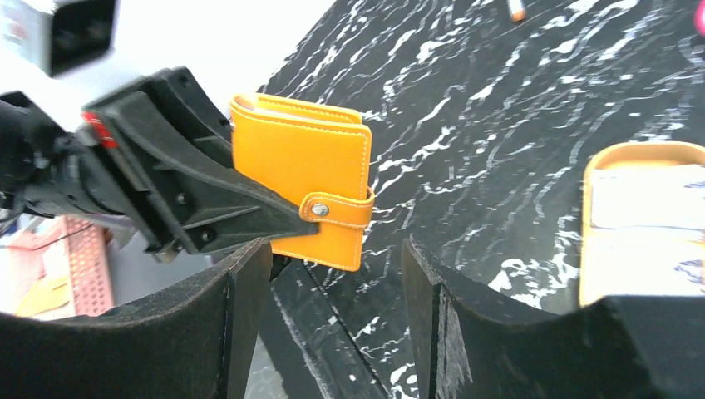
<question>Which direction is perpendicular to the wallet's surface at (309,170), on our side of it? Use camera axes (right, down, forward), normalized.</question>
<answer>[-0.25, 0.58, -0.77]</answer>
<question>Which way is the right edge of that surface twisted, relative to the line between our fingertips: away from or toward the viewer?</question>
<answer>Toward.</answer>
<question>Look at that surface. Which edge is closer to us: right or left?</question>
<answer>Right.</answer>
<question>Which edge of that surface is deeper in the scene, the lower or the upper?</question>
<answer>Lower.</answer>
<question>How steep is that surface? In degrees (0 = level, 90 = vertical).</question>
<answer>55 degrees.</answer>
